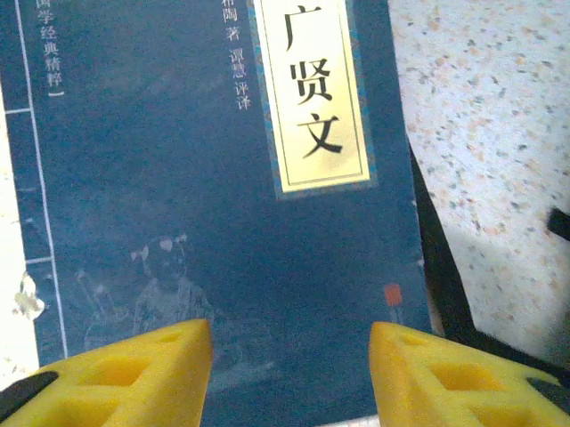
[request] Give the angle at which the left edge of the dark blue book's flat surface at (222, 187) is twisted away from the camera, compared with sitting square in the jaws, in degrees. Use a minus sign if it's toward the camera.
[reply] -6
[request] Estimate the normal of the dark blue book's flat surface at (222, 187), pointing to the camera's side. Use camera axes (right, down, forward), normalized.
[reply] [0.08, -0.03, -1.00]
